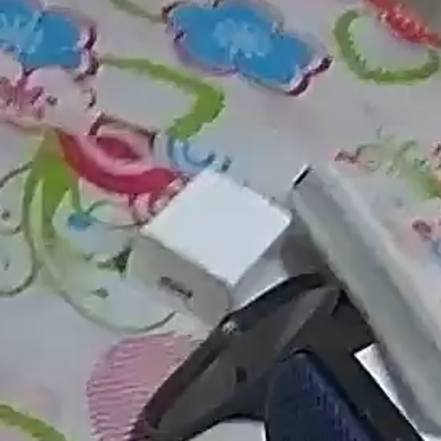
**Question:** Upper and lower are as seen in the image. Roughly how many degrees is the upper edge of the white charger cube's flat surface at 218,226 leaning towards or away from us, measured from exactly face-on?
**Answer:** 46 degrees away from us

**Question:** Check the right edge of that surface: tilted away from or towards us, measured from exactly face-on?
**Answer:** away from us

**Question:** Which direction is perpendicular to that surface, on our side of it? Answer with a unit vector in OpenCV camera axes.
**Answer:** x=0.29, y=-0.69, z=-0.66

